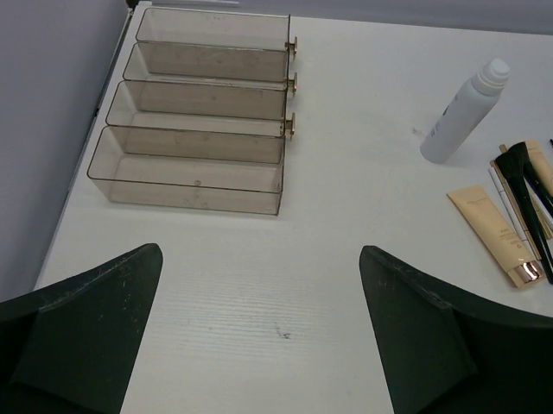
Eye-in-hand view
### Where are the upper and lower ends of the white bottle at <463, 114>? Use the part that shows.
<504, 61> and <428, 160>

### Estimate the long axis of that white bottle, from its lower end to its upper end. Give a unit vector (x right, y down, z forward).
[0.07, -0.48, -0.87]

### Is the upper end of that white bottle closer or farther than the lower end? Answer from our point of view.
Closer.

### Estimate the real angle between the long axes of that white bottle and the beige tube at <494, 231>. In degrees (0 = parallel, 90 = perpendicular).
80°.

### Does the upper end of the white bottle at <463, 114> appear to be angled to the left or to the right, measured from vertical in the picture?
Right.

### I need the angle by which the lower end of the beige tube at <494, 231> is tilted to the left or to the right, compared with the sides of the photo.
36° right.

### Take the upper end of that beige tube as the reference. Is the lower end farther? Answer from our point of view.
Nope.

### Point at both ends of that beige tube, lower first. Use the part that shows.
<532, 283> and <461, 185>

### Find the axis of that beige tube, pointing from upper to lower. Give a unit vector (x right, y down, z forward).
[0.22, 0.77, -0.60]

